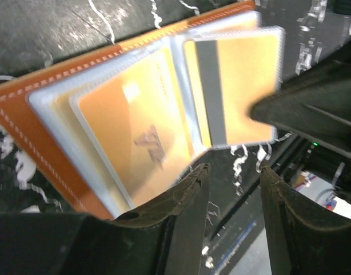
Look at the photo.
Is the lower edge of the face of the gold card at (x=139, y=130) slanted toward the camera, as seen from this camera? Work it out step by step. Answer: Normal (right, down, forward): [0.72, 0.30, -0.63]
Result: no
